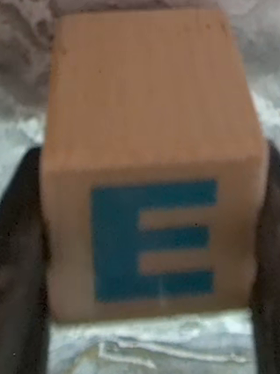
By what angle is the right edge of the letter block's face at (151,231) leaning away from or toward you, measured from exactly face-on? 7 degrees away
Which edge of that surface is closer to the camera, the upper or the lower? upper
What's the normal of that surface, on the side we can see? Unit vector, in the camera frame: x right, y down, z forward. (0.07, 0.72, -0.69)
